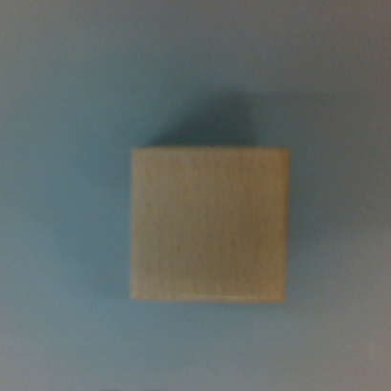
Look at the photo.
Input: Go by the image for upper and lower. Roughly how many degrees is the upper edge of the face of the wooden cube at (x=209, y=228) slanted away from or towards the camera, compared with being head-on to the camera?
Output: 6 deg towards the camera
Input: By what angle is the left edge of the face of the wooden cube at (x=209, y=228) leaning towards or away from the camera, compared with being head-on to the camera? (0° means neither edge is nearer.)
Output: 7 deg towards the camera
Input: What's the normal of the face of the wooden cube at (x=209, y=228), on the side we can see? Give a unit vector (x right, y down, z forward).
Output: [0.09, 0.05, -0.99]
